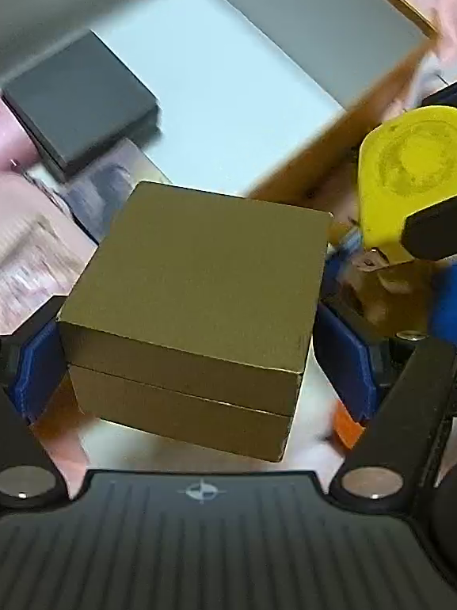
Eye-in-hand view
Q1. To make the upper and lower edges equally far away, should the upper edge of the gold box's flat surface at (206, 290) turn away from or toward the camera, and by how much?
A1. turn it toward the camera by 41 degrees

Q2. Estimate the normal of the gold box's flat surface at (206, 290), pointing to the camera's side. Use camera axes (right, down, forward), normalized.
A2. (0.04, -0.63, -0.77)

